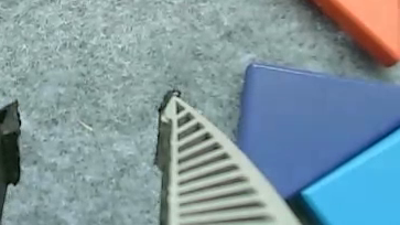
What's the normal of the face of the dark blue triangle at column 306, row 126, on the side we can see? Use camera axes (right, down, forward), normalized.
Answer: (0.09, -0.13, -0.99)
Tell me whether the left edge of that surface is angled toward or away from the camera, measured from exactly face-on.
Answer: toward
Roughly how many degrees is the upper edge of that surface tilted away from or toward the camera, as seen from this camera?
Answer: 7° away
